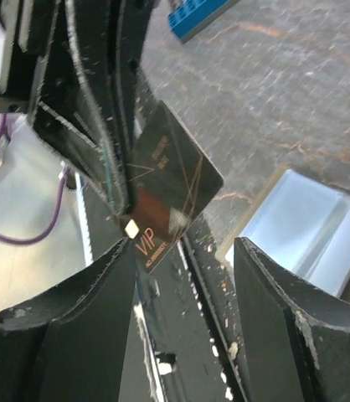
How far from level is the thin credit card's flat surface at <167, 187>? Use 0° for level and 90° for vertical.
36 degrees
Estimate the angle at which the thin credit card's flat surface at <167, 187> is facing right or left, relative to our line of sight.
left by 47 degrees
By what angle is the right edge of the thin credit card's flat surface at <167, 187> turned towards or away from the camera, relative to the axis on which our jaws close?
towards by 42 degrees
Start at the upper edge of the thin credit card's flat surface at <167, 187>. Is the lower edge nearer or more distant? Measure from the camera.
more distant
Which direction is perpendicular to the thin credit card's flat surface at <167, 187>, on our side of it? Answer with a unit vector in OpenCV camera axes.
[-0.70, 0.21, -0.68]
